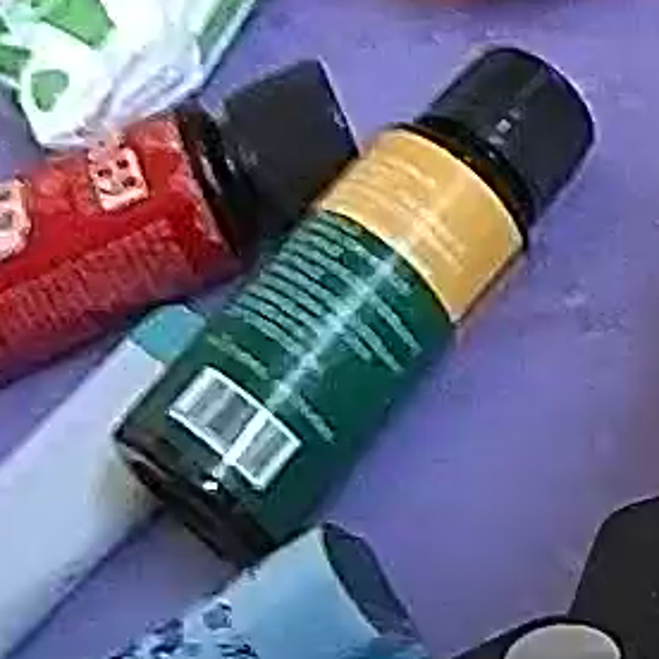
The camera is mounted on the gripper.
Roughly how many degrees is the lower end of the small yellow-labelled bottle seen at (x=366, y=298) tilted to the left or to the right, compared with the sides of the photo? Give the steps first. Ends: lower (x=189, y=531); upper (x=550, y=69)
Result: 38 degrees to the left
